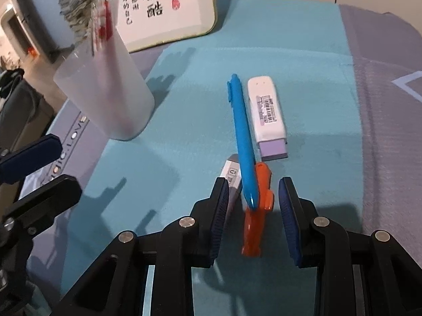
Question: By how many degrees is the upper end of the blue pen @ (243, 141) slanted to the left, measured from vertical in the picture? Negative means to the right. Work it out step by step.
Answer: Ends: upper (233, 74); lower (254, 209)
Result: 9

